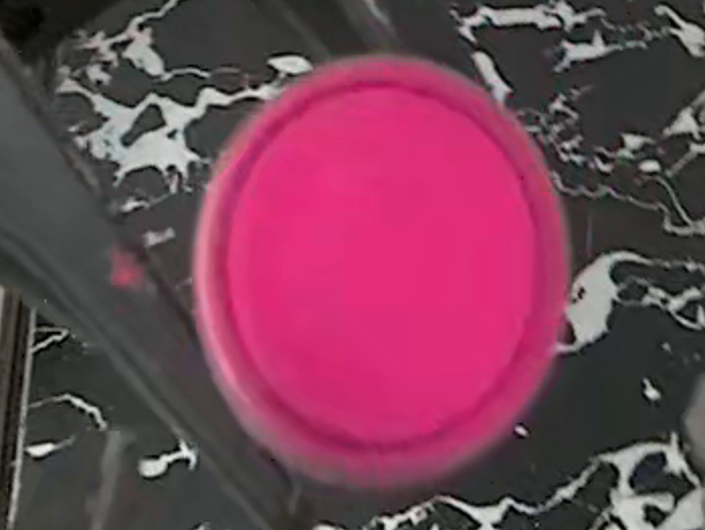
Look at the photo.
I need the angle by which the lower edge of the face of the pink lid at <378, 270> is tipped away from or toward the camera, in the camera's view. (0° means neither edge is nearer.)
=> 9° toward.
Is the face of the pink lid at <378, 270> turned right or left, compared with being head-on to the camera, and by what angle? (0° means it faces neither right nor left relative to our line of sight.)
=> 3° left.
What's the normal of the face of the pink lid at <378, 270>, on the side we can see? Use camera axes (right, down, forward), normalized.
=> x=-0.06, y=-0.16, z=-0.99
